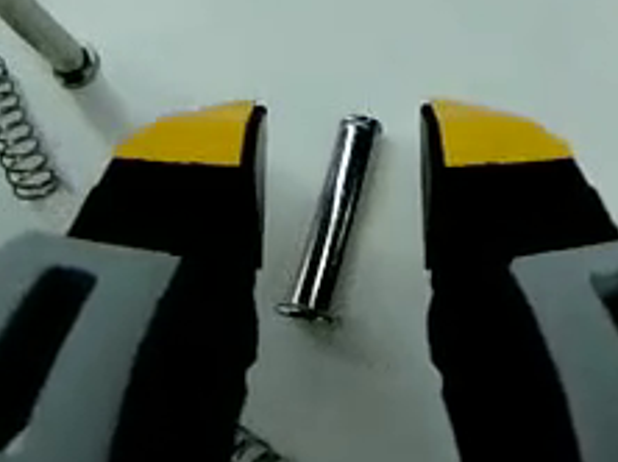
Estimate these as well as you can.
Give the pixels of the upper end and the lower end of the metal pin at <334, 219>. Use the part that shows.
<362, 116> and <304, 320>
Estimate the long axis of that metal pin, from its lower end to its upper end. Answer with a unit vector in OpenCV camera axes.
(0.27, -0.95, 0.17)
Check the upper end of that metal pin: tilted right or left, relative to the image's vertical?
right
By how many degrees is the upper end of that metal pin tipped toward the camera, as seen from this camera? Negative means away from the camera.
-12
